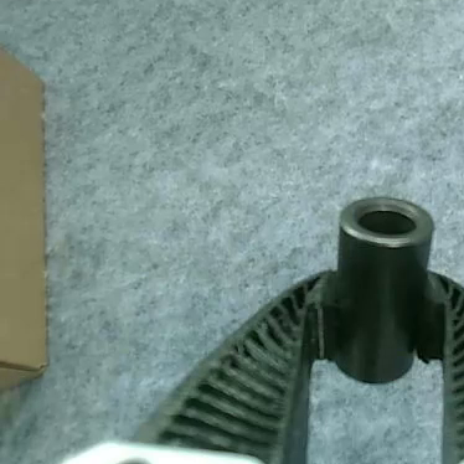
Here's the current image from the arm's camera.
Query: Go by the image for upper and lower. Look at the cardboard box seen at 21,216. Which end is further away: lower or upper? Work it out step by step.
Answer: Ends: upper 21,50; lower 24,385
Axis, lower to upper (right, down, forward): x=-0.19, y=-0.84, z=0.51
Result: Upper.
